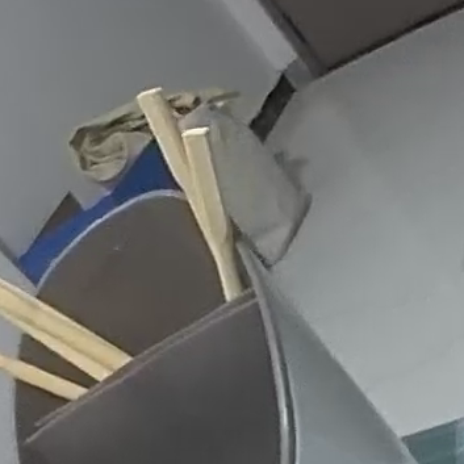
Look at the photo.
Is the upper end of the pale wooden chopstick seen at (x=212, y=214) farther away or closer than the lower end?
closer
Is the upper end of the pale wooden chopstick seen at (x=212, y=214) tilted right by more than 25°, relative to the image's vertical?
no
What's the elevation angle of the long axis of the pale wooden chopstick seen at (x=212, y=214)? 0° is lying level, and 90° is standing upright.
65°
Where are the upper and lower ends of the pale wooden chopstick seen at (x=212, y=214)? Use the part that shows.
(x=190, y=129) and (x=235, y=300)
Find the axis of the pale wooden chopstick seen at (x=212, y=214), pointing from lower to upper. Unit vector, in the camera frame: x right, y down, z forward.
[-0.23, -0.88, -0.41]
